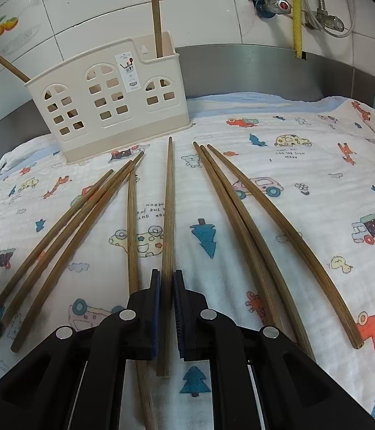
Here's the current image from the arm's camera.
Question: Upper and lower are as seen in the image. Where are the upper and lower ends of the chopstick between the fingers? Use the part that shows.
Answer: (171,136) and (163,377)

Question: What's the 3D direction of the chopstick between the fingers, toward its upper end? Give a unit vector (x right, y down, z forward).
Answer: [-0.03, -0.77, 0.64]

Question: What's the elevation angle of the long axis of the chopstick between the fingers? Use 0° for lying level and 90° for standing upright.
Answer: 1 deg

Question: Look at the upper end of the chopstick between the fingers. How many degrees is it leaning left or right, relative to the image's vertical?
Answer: Right by 2 deg

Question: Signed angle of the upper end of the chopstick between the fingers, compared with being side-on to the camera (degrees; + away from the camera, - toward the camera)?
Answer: 41

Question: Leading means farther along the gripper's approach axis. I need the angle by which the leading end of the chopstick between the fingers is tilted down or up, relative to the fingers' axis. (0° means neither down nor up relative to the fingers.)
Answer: Up by 39 deg

